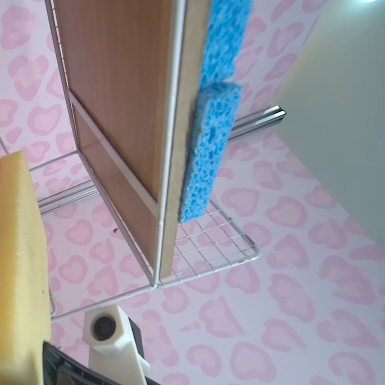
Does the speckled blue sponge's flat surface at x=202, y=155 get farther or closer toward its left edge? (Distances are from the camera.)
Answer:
closer
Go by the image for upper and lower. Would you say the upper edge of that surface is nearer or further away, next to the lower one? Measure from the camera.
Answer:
nearer
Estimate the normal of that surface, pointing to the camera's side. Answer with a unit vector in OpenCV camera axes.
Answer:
(0.52, 0.66, -0.53)
